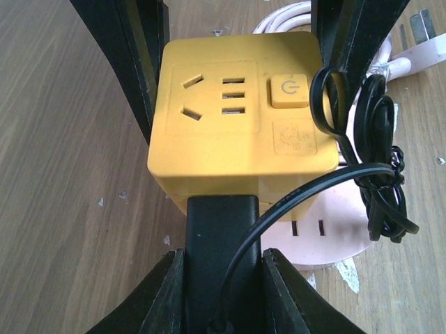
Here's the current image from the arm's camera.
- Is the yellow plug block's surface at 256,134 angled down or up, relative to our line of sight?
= Up.
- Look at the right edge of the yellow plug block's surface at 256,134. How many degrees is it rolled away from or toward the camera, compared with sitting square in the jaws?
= 5 degrees toward the camera.
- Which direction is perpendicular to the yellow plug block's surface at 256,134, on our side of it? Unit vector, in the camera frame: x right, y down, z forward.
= x=-0.09, y=-0.40, z=-0.91
